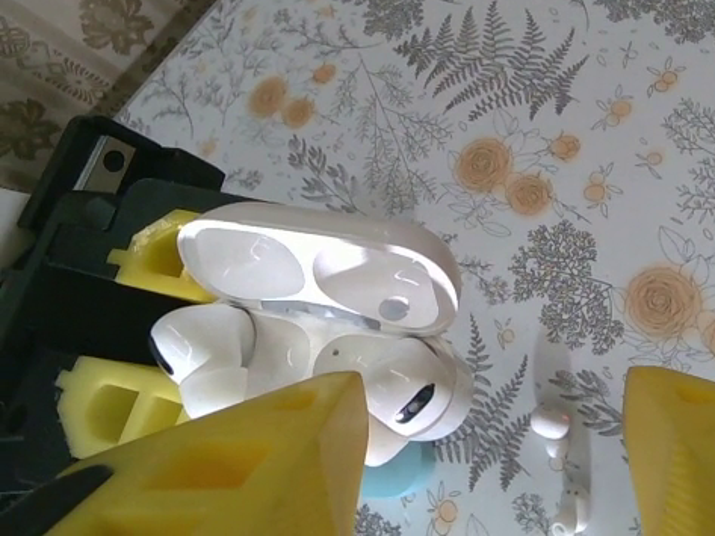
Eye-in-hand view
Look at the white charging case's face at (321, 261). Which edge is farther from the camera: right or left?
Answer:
Left.
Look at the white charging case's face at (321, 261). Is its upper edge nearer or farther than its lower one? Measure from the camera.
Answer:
Nearer.
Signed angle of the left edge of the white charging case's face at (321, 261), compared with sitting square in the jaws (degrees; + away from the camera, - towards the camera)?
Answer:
15
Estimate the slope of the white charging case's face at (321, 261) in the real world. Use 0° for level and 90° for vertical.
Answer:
53°.
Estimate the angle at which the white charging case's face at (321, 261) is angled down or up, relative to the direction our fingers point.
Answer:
6° down.
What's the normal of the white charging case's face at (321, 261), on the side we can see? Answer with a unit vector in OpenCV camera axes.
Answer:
(-0.41, 0.61, -0.67)
